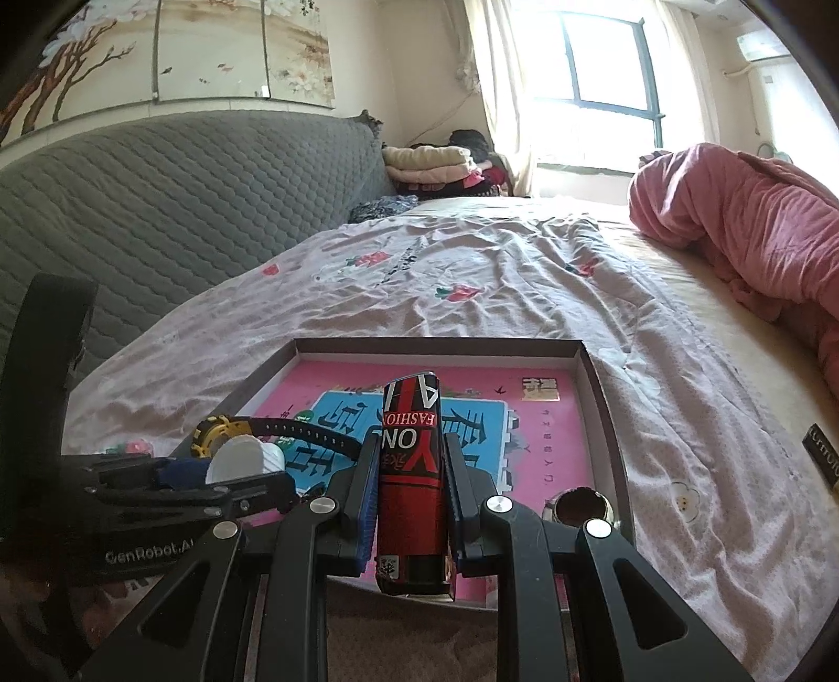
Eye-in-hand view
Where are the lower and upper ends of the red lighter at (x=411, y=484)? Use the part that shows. (x=412, y=594) and (x=411, y=372)
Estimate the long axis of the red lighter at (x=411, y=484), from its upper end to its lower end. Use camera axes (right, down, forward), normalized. x=0.02, y=0.79, z=-0.61
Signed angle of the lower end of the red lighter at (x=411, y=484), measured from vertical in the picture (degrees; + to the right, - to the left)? 0
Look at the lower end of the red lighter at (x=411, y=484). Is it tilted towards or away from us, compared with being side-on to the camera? Towards
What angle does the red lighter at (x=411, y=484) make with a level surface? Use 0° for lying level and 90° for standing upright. 21°
